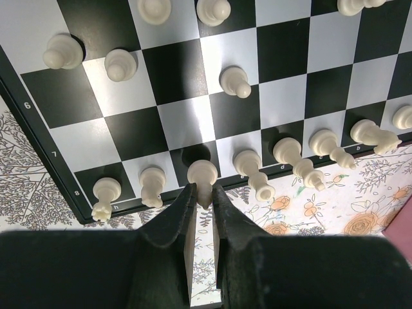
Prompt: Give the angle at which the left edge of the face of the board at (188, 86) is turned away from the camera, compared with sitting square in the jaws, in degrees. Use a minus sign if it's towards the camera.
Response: -11

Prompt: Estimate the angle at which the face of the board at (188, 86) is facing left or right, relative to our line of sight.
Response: right by 7°

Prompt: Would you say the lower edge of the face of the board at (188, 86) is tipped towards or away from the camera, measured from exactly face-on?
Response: away from the camera

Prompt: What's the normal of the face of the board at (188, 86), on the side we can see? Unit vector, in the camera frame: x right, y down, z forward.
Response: [0.18, 0.51, -0.84]

